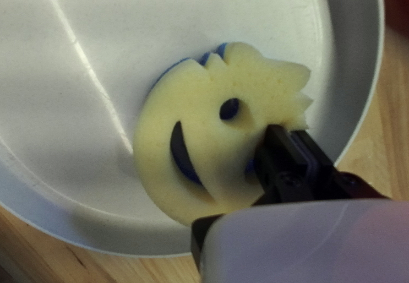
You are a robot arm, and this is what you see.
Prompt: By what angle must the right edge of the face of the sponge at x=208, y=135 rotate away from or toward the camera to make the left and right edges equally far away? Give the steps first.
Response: Normal (right, down, forward): [0.06, 0.22, -0.97]
Result: Turn it 4° toward the camera.

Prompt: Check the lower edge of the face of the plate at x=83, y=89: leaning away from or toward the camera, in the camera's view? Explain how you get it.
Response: Normal (right, down, forward): [0.16, 0.39, -0.91]
Result: Away.

